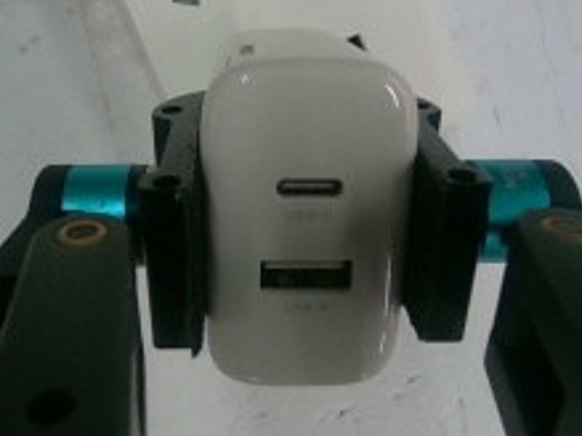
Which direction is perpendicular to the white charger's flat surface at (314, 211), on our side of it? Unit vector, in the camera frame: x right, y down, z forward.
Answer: x=0.05, y=0.34, z=-0.94
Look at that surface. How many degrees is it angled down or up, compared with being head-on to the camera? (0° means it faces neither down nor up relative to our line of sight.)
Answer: 19 degrees down
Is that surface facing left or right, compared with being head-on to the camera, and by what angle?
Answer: 6 degrees right
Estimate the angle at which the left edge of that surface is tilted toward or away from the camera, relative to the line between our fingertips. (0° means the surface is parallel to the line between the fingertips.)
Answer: 2 degrees away
